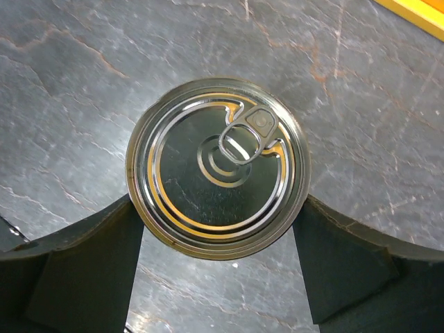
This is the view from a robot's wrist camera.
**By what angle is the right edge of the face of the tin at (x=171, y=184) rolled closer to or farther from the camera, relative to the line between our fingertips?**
closer by 1 degree

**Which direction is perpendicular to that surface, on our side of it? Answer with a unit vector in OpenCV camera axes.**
[-0.02, -0.05, -1.00]

